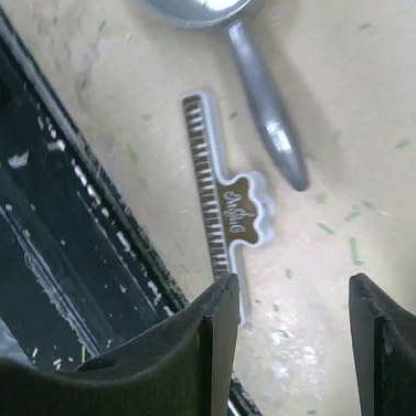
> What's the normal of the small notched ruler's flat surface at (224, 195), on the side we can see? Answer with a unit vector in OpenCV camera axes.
(-0.62, 0.13, -0.78)
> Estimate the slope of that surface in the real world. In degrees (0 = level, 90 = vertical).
21°
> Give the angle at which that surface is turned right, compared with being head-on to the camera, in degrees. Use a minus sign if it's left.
-36
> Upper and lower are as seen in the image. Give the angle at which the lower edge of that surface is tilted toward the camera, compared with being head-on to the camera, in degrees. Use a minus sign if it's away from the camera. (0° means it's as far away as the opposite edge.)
-7
